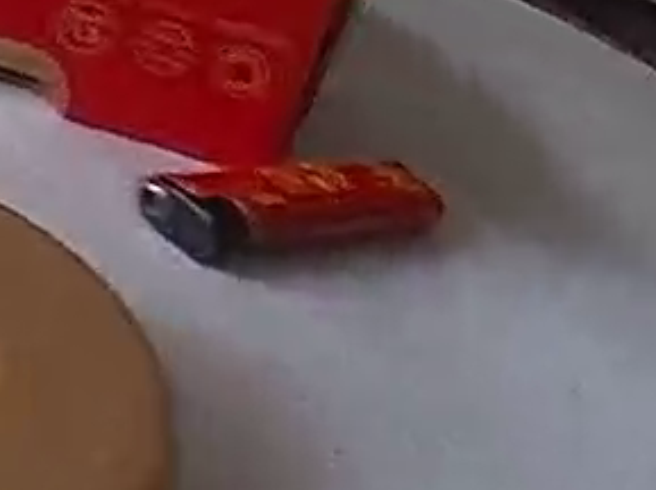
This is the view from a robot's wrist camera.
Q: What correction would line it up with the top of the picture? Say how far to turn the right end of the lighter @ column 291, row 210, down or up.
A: Turn it down by 4 degrees.
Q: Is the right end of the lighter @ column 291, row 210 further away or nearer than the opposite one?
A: Further away.
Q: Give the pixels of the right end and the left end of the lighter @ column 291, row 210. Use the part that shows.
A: column 442, row 203 and column 140, row 223
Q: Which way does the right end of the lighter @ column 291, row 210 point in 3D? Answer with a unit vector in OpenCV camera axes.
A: x=0.63, y=-0.09, z=0.77
